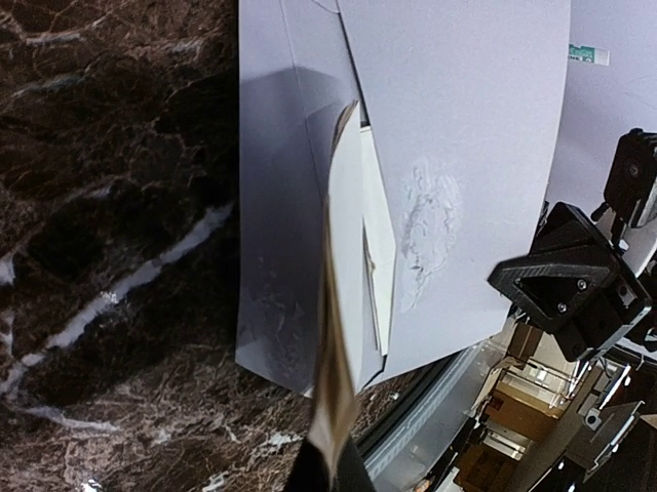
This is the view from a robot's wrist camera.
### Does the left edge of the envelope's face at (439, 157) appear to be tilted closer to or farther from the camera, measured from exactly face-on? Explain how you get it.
Normal (right, down, forward): x=0.24, y=0.59, z=-0.77
Result: closer to the camera

